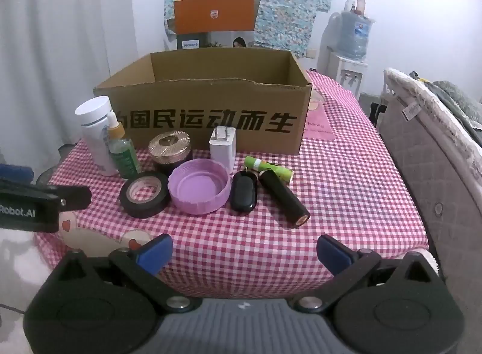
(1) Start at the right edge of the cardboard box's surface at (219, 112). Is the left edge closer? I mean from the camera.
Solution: no
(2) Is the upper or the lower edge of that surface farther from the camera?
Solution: lower
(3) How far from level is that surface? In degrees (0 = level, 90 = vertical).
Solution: 89°
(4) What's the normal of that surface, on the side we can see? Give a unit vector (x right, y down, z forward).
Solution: x=-0.09, y=0.71, z=-0.70
